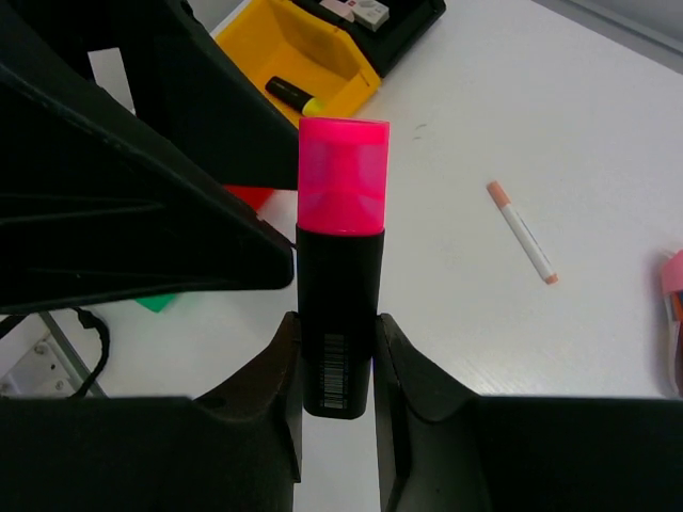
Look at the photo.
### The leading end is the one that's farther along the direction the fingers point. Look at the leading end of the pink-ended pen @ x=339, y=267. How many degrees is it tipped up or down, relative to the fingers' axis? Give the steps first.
Ends: upper x=344, y=118; lower x=335, y=418
Axis, lower to upper (right, down, forward): (0.03, -0.94, -0.35)
Fingers: (0.00, -0.75, 0.67)
Result: 62 degrees up

